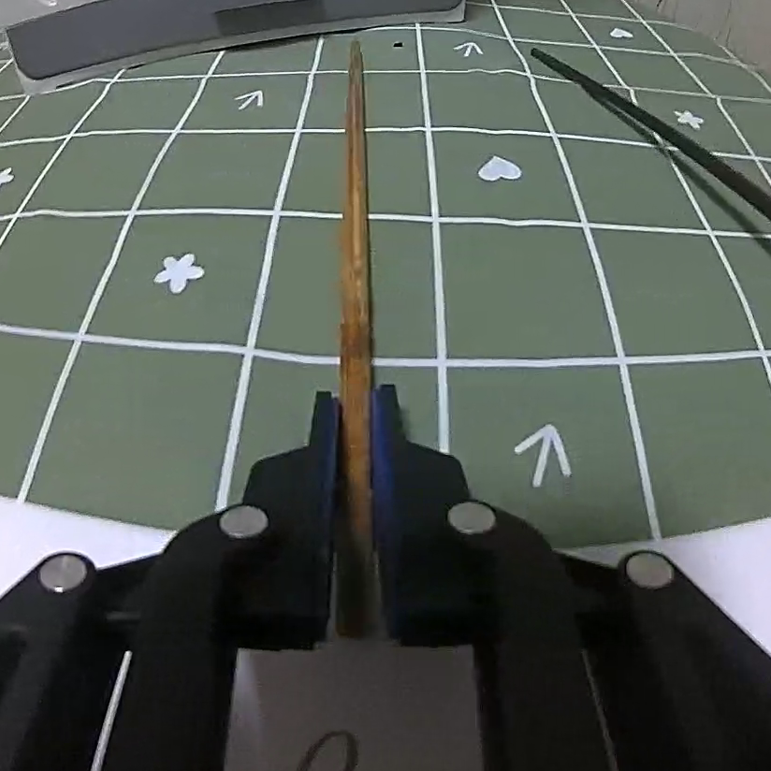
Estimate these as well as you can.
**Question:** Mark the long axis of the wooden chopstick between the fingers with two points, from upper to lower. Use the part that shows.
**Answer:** column 355, row 40 and column 356, row 636

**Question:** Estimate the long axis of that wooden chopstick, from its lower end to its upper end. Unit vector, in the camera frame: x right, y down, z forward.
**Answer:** x=-0.03, y=-0.84, z=0.55

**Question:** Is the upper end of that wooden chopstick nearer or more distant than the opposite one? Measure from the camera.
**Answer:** more distant

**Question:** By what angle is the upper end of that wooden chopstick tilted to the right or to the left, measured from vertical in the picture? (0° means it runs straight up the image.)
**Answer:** 0°

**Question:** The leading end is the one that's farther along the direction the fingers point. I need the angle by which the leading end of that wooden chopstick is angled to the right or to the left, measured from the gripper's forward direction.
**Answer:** to the right by 1°

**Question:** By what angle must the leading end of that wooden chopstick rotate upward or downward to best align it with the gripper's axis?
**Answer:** turn it downward by 30°

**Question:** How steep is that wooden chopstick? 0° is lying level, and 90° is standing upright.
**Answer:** 1°

